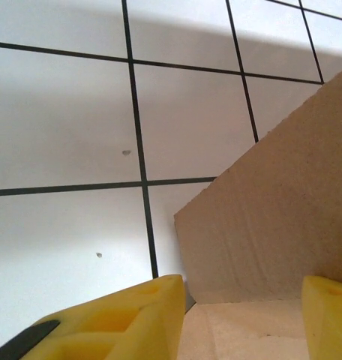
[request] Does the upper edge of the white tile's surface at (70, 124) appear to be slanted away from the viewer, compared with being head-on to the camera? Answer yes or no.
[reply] yes
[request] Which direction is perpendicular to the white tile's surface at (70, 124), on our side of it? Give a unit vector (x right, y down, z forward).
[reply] [0.23, -0.29, -0.93]
